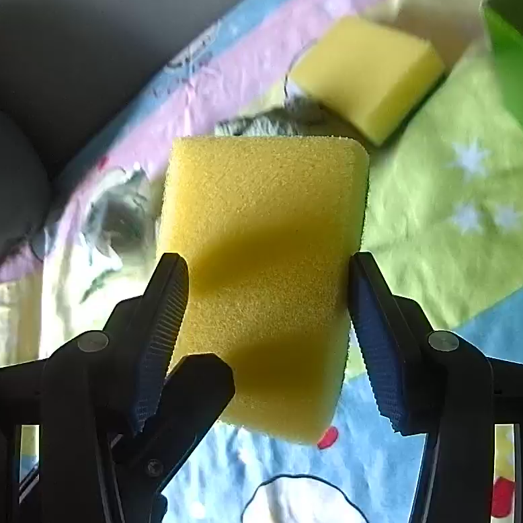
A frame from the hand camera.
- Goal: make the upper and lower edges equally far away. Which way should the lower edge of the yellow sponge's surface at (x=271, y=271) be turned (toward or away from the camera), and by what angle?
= Turn it toward the camera by 2 degrees.
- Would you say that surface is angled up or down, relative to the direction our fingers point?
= Up.
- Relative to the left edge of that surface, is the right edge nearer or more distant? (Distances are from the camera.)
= Nearer.
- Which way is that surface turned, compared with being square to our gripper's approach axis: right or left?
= Left.
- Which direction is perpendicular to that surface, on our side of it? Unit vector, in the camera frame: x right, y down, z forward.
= x=-0.30, y=0.00, z=-0.96
